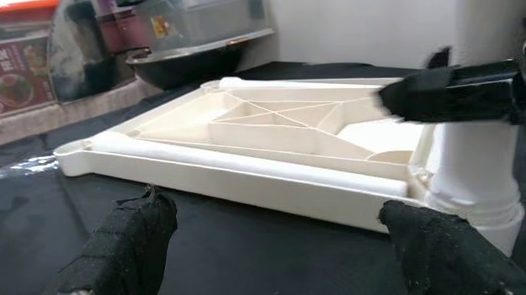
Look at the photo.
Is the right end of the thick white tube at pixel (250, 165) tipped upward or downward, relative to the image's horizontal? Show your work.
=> Ends: right (407, 190); left (91, 140)
Result: downward
